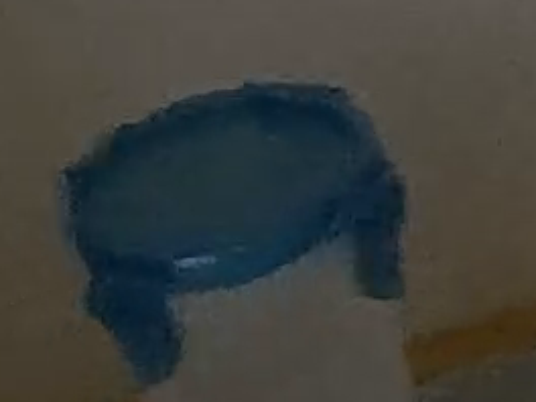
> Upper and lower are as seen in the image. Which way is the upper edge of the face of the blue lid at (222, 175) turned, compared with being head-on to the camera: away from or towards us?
Away.
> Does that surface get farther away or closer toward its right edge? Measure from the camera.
Closer.
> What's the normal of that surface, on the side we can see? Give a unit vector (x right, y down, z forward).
x=-0.20, y=-0.84, z=-0.50
